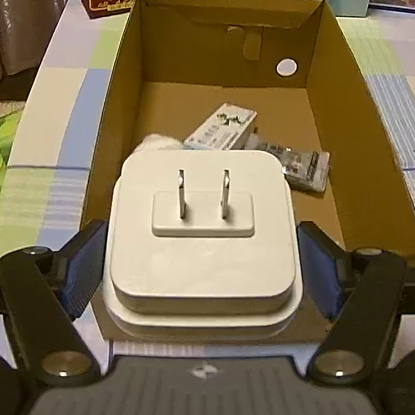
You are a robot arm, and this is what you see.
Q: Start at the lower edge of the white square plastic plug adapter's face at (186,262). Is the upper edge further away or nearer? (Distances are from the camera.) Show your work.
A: Normal (right, down, forward): x=0.02, y=-0.62, z=-0.79
Result: further away
